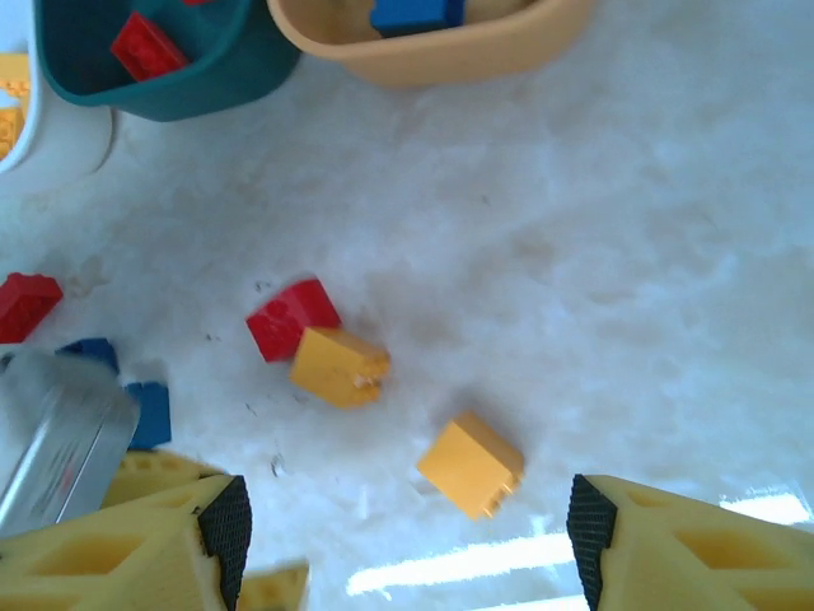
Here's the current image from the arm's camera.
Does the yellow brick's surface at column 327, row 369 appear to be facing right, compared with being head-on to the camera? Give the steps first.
Normal (right, down, forward): (-0.36, 0.01, -0.93)
Result: no
